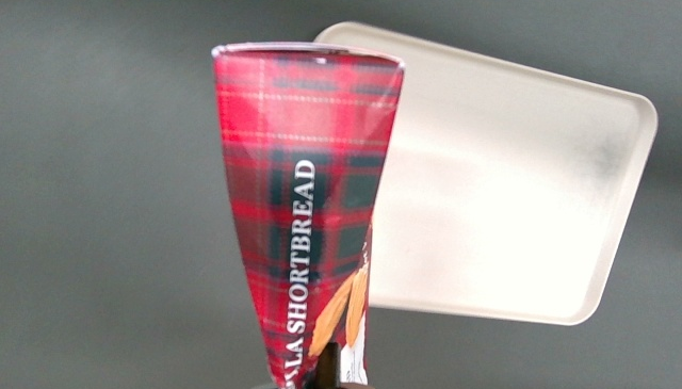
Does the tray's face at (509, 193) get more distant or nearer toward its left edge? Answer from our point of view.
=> Nearer
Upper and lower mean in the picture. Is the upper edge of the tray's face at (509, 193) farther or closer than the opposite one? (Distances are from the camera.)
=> Closer
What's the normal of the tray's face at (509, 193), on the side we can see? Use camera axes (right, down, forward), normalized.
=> x=0.14, y=0.14, z=-0.98
